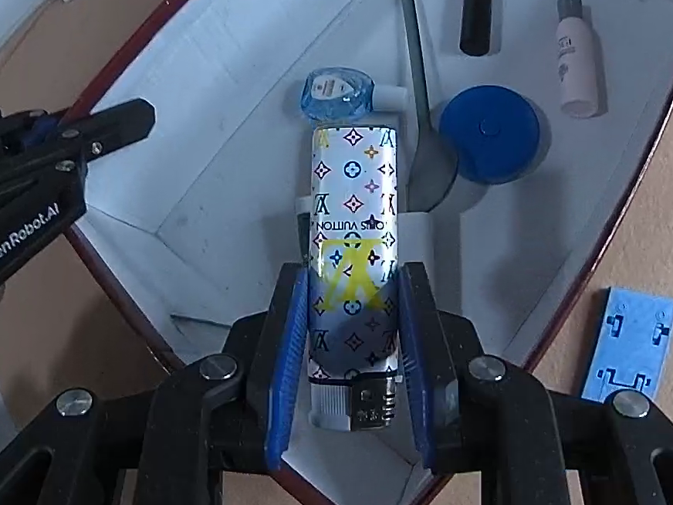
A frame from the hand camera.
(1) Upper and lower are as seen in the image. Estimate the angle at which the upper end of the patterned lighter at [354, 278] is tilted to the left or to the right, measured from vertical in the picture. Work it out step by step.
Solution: Ends: upper [352, 124]; lower [355, 430]
Result: left by 1 degree
